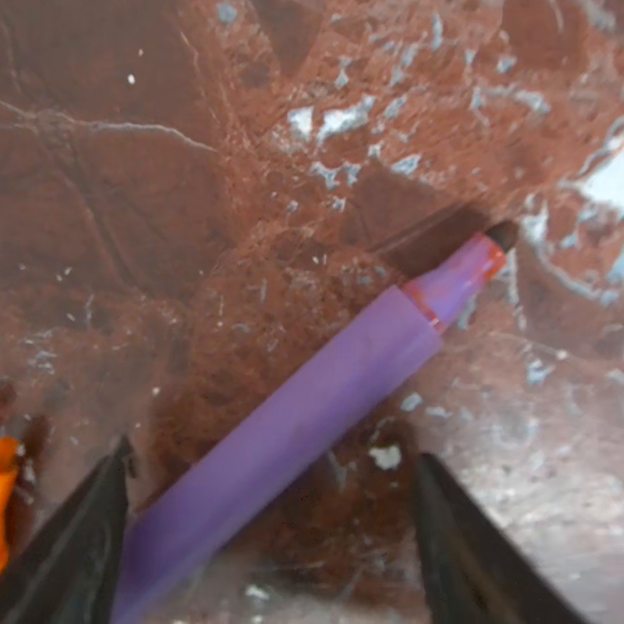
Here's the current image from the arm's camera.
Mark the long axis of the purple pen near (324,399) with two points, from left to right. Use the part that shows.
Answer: (103,600) and (515,225)
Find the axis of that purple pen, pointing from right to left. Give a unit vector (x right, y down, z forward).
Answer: x=-0.76, y=0.65, z=0.07
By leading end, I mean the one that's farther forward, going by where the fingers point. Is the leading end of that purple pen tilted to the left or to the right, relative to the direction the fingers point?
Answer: To the right.
